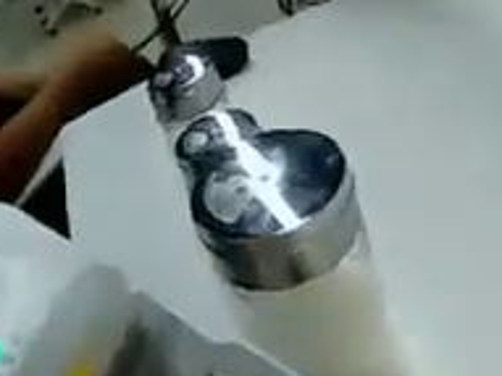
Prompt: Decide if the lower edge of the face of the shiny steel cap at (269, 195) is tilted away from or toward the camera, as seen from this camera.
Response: toward

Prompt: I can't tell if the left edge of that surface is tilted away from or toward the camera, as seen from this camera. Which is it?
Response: away

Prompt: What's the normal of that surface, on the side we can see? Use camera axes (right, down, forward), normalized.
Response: [-0.30, -0.72, -0.63]

